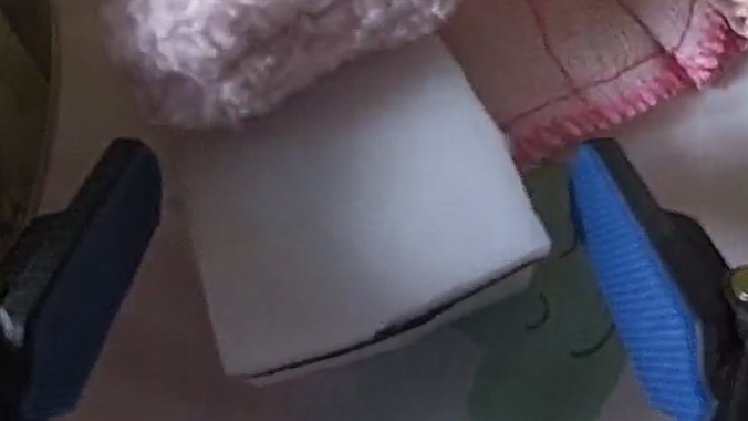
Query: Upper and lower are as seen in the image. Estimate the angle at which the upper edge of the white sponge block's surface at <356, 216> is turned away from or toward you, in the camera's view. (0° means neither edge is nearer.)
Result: 20 degrees away
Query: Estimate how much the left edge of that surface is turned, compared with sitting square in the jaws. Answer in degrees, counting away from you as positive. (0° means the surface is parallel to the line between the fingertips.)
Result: 2
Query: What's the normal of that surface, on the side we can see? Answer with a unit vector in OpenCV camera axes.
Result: [-0.01, -0.35, -0.94]
